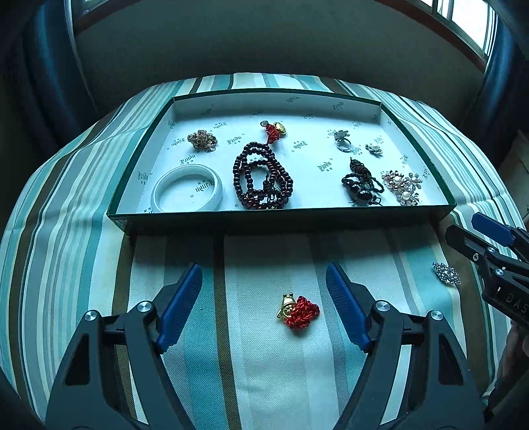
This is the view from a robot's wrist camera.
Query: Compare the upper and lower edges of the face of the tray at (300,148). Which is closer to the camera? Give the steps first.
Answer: Normal (right, down, forward): (0.02, -0.55, -0.83)
Result: lower
